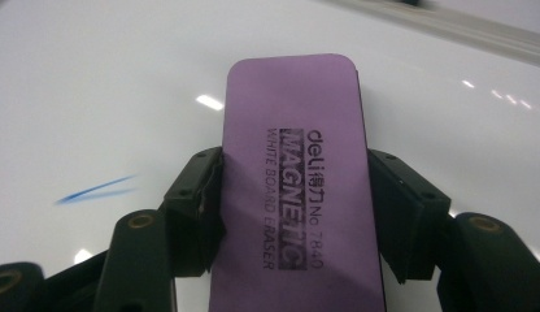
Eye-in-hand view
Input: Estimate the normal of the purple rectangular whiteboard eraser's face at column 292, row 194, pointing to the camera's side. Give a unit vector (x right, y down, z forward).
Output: [-0.09, -0.29, -0.95]
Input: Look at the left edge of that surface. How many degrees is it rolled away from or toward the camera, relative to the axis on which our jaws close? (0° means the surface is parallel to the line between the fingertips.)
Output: 7° away.
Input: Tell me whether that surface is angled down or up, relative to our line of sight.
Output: Up.
